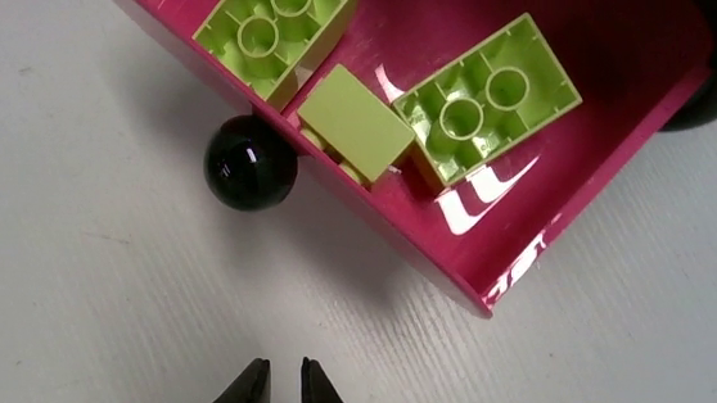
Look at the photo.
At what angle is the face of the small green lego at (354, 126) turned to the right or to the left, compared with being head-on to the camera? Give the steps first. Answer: Normal (right, down, forward): (0.03, -0.19, -0.98)
Result: 1 deg to the right.
